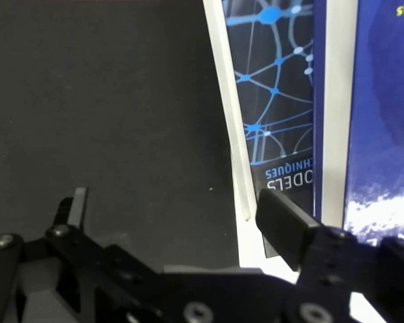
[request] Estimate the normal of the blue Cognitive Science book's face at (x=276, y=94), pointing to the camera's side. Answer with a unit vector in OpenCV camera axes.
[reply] [0.24, 0.51, -0.82]
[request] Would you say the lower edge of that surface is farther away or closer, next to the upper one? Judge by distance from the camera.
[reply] farther away
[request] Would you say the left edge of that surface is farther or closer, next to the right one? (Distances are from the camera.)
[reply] closer
